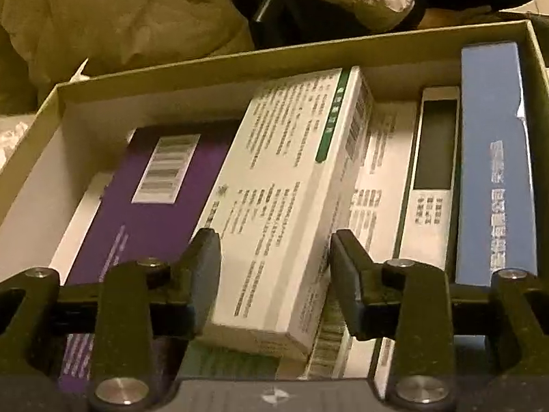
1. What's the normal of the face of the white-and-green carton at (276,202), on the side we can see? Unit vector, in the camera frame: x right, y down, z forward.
x=-0.42, y=-0.56, z=-0.72
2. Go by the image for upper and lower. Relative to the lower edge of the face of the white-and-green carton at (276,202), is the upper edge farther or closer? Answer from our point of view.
farther
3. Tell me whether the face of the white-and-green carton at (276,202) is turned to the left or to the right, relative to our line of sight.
left
